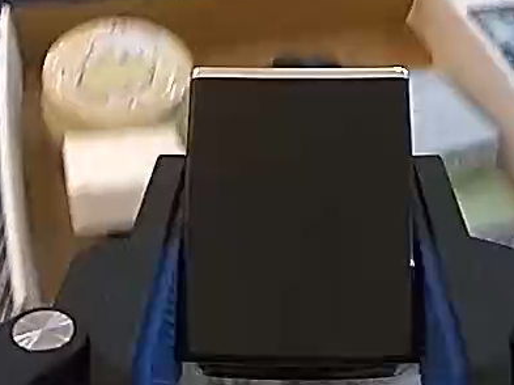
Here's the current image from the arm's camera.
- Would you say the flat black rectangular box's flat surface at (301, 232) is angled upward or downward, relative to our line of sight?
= upward
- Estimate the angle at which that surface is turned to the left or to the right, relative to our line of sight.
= 3 deg to the left
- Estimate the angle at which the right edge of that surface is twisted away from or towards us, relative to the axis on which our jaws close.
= 4 deg towards us
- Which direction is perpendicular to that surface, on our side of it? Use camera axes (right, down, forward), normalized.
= x=-0.10, y=-0.30, z=-0.95
